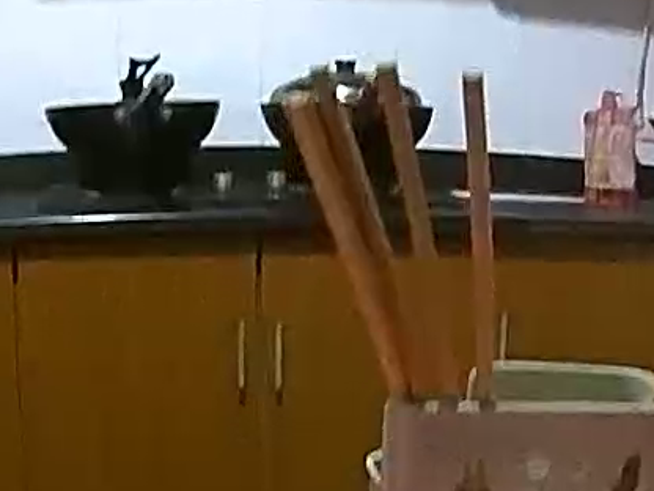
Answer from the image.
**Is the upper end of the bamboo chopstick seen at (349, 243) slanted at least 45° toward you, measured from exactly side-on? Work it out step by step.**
Ends: upper (292, 91); lower (402, 396)
Axis, lower to upper (right, down, forward): [-0.32, -0.86, -0.40]
Result: no

